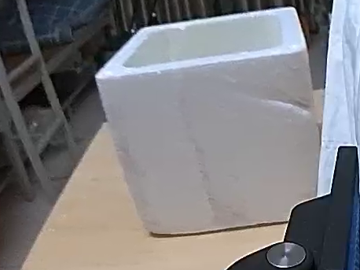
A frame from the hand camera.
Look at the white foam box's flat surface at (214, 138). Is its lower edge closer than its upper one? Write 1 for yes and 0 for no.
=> 0
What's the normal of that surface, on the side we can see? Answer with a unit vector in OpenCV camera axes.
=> x=-0.16, y=0.44, z=-0.88
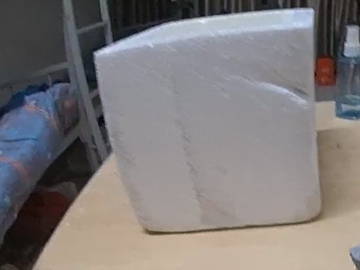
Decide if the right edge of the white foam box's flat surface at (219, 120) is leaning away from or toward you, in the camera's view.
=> toward
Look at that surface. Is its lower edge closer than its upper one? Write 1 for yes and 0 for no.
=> 0
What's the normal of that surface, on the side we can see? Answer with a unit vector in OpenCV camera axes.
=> x=-0.31, y=0.40, z=-0.86
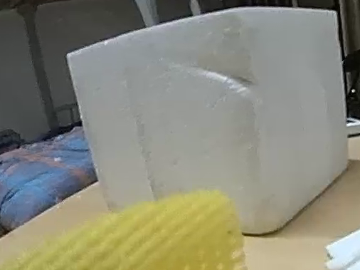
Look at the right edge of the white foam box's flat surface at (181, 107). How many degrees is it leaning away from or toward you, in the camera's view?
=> toward by 39 degrees
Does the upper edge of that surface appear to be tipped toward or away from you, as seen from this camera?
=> toward
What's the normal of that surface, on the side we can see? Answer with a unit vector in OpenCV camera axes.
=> x=-0.62, y=0.27, z=-0.74
